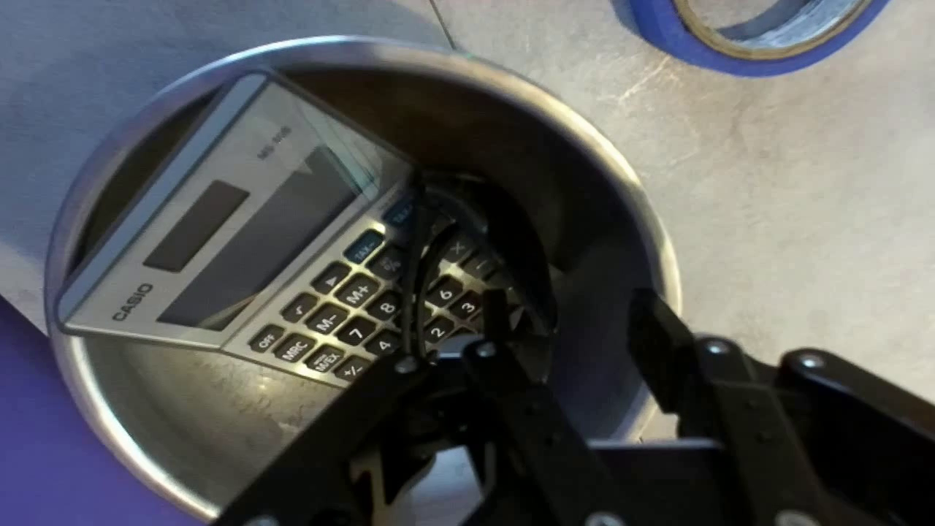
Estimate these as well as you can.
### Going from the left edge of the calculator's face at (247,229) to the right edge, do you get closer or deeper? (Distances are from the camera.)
deeper

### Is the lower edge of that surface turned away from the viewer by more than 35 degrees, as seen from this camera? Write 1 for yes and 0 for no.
1

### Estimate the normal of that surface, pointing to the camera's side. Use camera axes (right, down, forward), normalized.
x=0.38, y=0.72, z=-0.58

